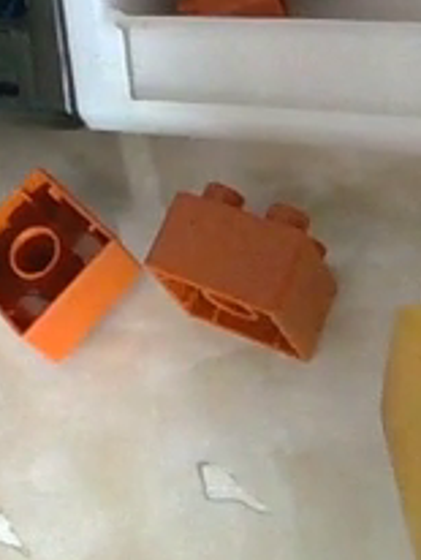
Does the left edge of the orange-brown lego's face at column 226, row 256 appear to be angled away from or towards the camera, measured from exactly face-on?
Away
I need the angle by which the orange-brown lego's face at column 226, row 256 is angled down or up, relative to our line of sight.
Up by 23°
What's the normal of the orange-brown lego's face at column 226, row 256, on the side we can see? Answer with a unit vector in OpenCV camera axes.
x=-0.28, y=-0.36, z=-0.89
